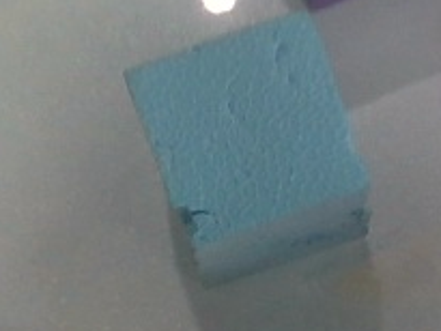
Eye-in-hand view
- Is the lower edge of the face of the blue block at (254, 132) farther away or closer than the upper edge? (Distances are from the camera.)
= Closer
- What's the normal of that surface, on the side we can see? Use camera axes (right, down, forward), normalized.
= [-0.10, -0.31, -0.95]
